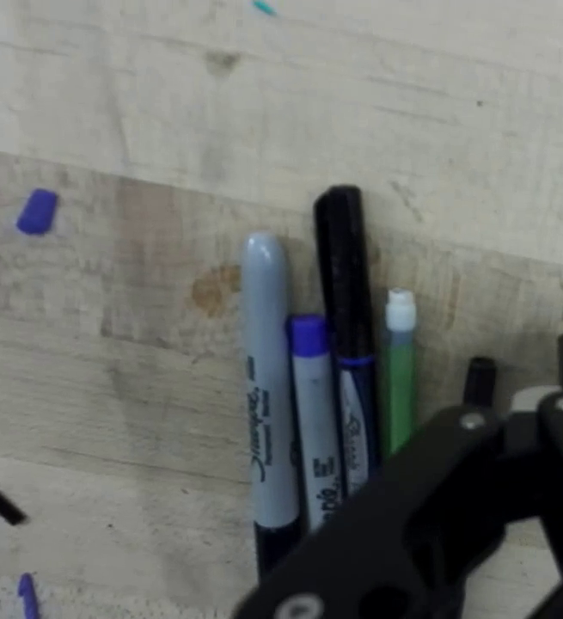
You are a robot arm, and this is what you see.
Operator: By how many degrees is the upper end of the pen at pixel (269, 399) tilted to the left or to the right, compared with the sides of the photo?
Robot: left by 4°
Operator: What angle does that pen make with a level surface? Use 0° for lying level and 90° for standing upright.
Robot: 3°
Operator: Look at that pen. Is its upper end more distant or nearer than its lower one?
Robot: nearer
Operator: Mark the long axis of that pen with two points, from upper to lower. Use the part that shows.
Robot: (257, 233) and (281, 573)
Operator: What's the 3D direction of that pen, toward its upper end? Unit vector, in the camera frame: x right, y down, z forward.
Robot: x=-0.05, y=-0.96, z=-0.28
